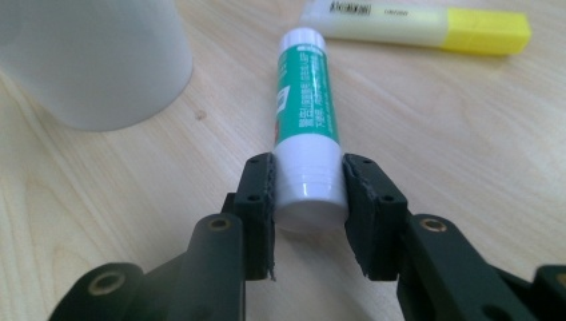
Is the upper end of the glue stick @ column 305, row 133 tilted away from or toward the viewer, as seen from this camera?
Away
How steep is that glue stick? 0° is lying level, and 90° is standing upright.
2 degrees
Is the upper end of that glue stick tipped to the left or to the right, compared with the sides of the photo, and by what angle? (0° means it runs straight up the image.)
Left by 4 degrees
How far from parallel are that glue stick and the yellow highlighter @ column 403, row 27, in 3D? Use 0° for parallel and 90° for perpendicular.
78 degrees
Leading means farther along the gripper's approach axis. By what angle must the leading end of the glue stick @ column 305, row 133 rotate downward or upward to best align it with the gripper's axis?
Turn it down by 38 degrees
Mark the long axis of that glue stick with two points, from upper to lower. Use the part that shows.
column 298, row 28 and column 312, row 232
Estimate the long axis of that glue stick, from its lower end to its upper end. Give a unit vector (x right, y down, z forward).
[-0.01, -0.83, 0.56]
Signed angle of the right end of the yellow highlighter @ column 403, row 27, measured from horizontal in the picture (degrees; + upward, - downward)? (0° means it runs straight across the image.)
-2
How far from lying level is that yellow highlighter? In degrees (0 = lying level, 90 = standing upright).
2 degrees
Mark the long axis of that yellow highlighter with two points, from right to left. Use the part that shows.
column 532, row 32 and column 300, row 23
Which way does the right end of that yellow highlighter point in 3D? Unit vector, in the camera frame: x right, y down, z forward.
[0.98, 0.12, -0.17]
